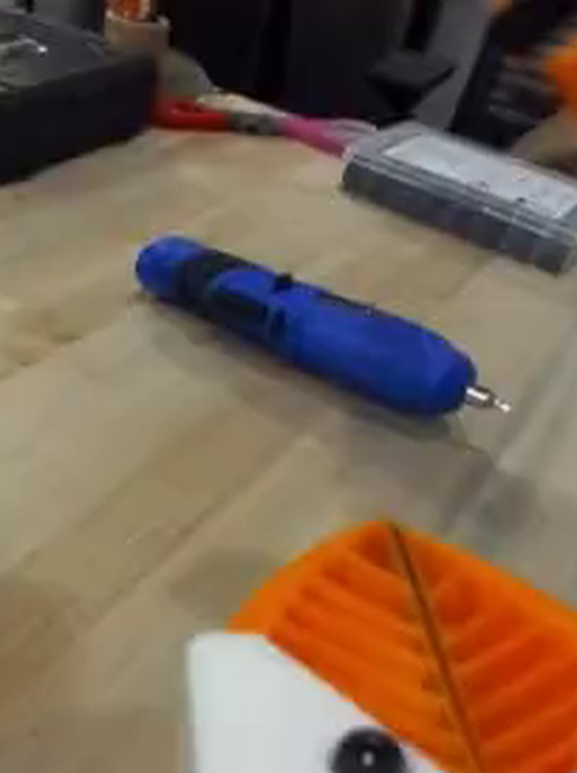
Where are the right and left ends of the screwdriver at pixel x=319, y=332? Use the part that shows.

x=506, y=410 and x=137, y=257

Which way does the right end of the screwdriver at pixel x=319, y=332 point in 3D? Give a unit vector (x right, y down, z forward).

[0.86, 0.39, -0.32]

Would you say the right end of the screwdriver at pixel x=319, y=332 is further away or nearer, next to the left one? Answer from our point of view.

Nearer

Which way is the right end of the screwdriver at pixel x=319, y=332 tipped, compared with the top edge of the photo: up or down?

Down

